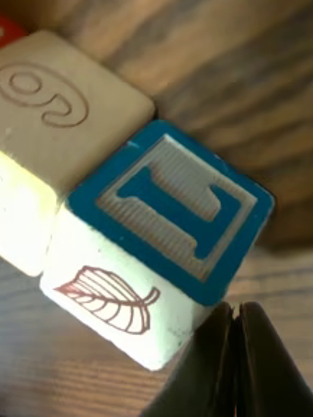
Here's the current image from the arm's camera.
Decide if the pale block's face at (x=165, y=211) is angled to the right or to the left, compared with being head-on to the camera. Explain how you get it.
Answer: Normal (right, down, forward): [0.24, -0.48, -0.85]
Result: Right.
